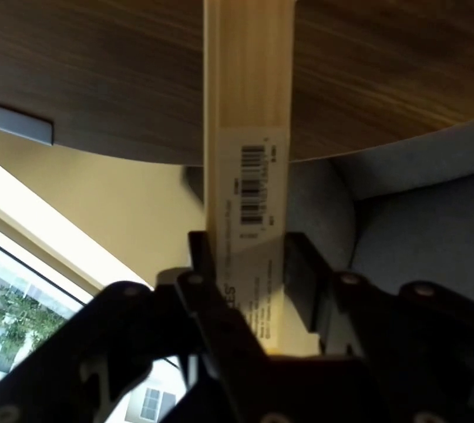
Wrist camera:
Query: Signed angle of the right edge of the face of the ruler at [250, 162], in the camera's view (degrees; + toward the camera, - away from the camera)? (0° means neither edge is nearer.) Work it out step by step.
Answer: Normal (right, down, forward): (0.18, 0.24, -0.95)
Result: -12
